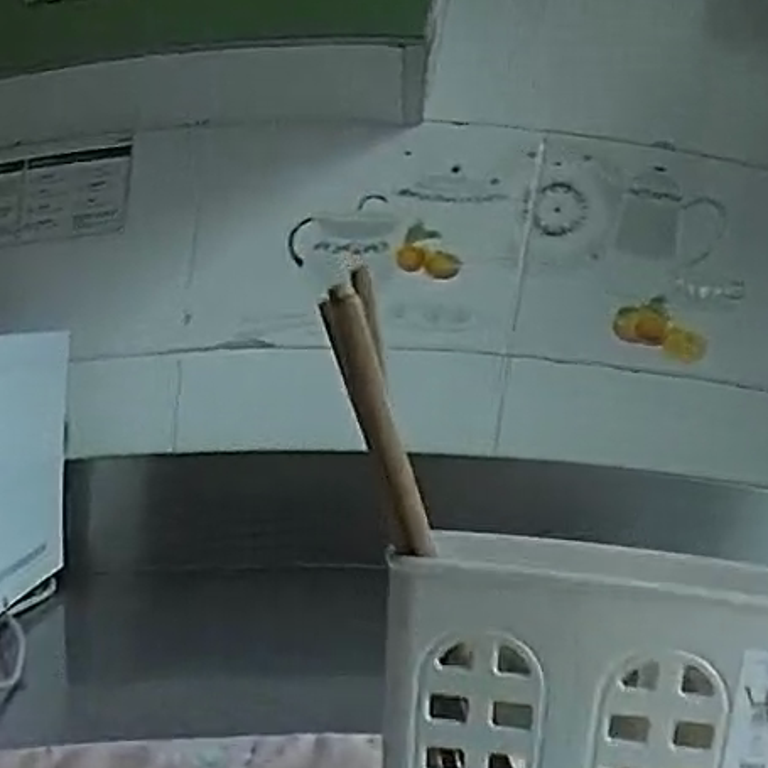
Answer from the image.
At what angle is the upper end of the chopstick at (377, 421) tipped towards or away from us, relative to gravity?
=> 13 degrees towards
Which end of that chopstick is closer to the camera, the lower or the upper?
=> upper
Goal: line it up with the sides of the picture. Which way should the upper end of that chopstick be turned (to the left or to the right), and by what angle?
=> turn it 17 degrees right
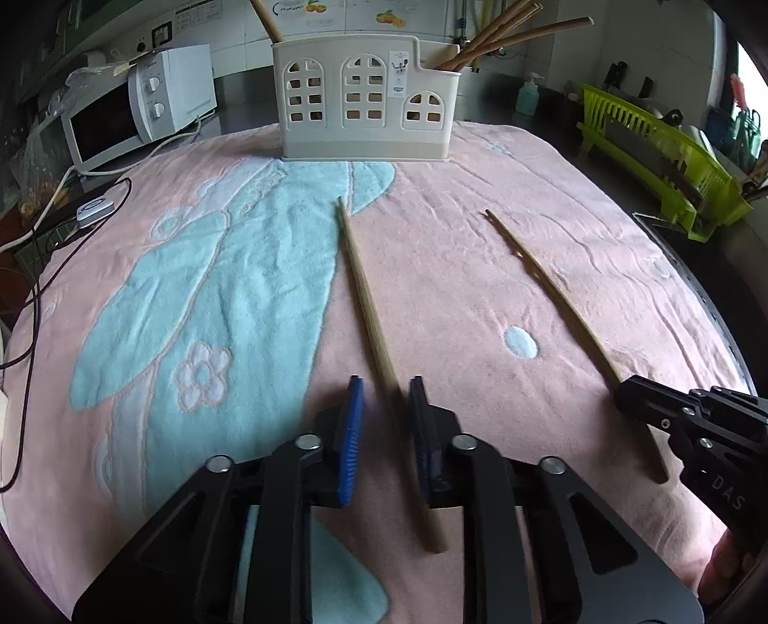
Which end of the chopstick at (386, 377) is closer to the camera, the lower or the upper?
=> lower
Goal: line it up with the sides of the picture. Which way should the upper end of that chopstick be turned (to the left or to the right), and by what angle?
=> turn it 15 degrees right
